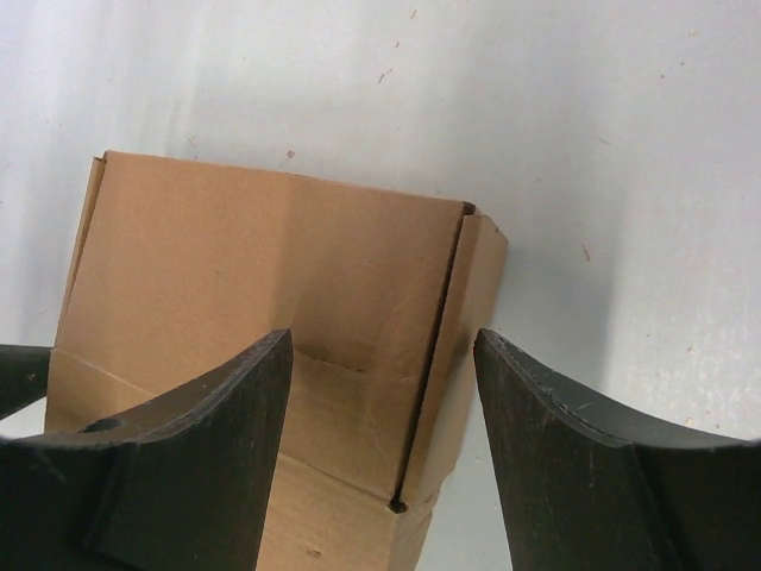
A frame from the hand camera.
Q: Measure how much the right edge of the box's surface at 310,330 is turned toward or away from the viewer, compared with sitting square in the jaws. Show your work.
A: Normal (right, down, forward): (-0.42, -0.10, -0.90)
Line between the fingertips: (1.00, -0.01, -0.02)
Result: 24 degrees toward
